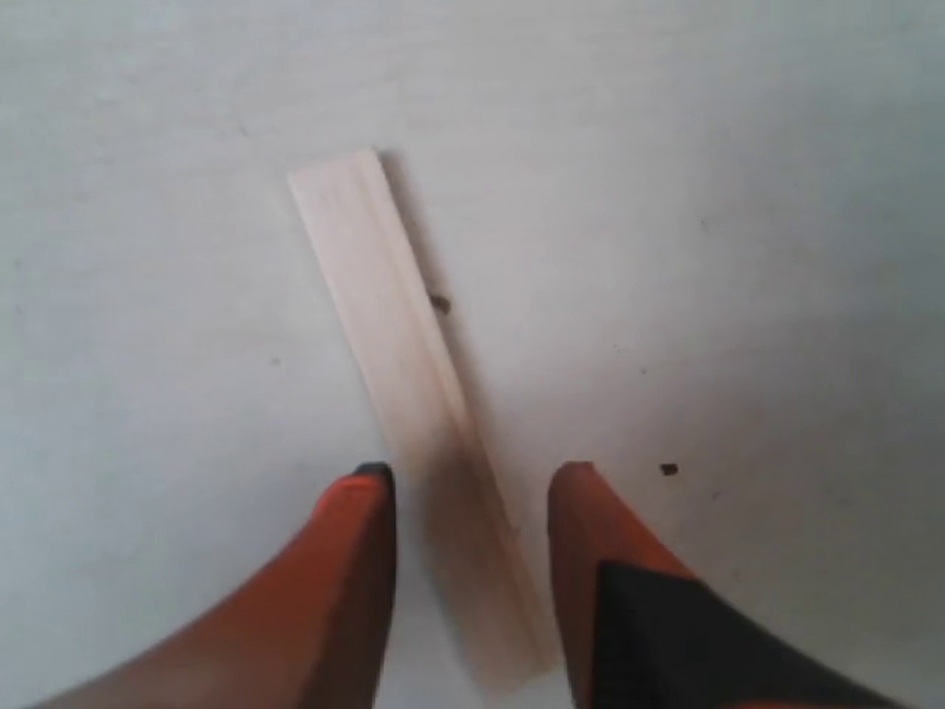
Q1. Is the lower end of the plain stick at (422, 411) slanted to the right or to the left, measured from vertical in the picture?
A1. to the right

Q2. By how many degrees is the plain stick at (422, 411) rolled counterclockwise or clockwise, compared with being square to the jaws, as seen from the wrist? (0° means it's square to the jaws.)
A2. 21 degrees counterclockwise

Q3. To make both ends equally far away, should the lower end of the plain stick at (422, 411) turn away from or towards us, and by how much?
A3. turn it 5 degrees towards us

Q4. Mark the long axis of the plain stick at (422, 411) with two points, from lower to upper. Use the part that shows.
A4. (519, 684) and (331, 159)

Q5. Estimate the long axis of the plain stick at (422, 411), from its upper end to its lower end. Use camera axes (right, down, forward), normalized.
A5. [0.34, 0.94, 0.03]

